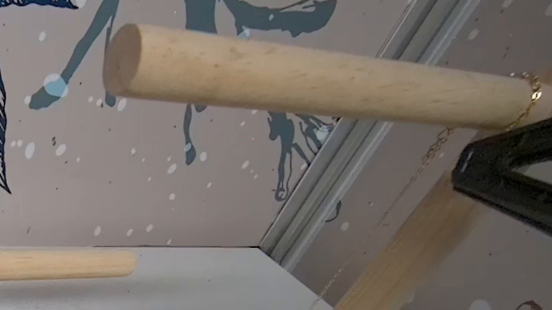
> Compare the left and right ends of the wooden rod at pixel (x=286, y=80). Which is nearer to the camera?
The left end
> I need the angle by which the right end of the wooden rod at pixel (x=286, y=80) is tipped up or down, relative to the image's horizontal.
6 degrees down
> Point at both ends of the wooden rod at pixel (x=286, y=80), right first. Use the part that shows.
(x=527, y=107) and (x=103, y=60)
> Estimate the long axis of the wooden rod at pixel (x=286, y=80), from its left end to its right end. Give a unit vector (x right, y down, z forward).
(0.62, 0.12, 0.77)
